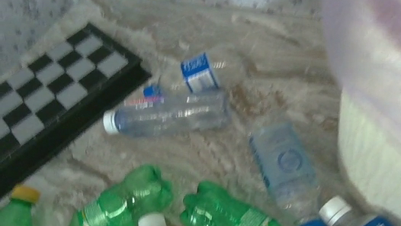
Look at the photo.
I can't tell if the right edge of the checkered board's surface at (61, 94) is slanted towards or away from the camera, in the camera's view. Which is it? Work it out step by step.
Normal (right, down, forward): [-0.26, -0.58, -0.77]
Result: towards the camera
